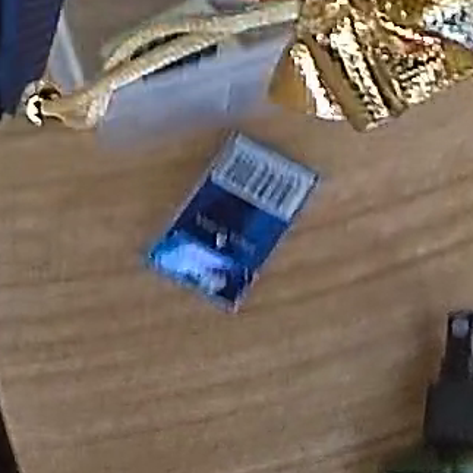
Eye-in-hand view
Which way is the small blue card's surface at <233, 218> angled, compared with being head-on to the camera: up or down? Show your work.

Normal (right, down, forward): (0.09, -0.12, -0.99)
Result: up

